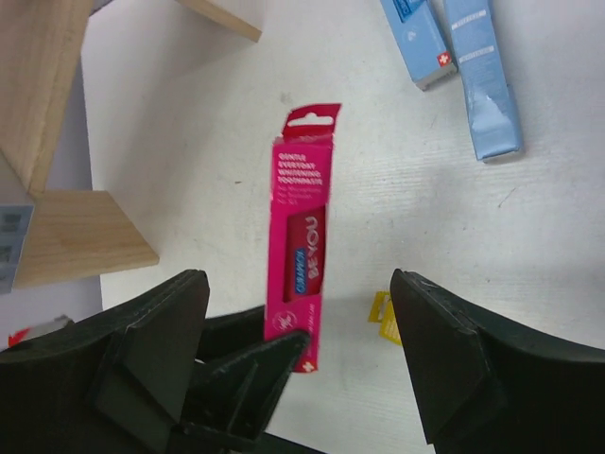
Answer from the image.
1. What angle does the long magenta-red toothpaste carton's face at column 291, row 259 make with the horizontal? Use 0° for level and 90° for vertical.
44 degrees.
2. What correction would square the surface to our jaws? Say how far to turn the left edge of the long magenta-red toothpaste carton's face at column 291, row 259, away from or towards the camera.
Turn it 7 degrees away from the camera.
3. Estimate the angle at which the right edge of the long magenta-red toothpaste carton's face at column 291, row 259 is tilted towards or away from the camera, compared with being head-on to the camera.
6 degrees away.
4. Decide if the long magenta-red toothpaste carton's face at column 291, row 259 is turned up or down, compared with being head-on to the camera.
Down.
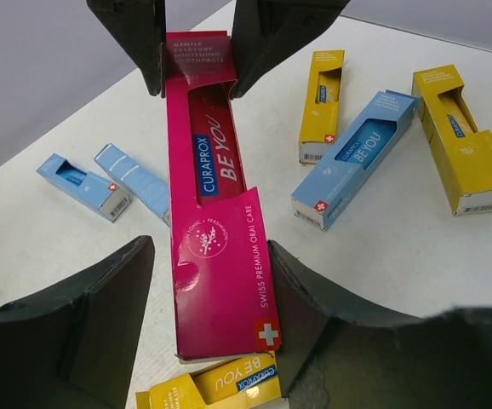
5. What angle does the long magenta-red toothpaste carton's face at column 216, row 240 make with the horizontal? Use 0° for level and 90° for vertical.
18 degrees.
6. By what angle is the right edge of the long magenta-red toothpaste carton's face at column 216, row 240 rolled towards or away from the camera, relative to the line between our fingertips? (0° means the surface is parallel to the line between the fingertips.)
1 degree towards.
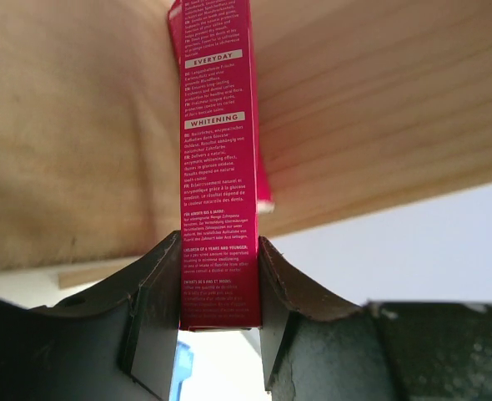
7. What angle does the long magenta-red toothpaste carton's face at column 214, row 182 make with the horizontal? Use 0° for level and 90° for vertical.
75 degrees.
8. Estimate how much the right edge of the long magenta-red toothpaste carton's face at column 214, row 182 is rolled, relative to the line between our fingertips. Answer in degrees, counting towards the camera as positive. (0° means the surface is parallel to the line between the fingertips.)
13
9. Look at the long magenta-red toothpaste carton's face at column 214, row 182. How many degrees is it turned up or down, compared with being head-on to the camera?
16 degrees up.
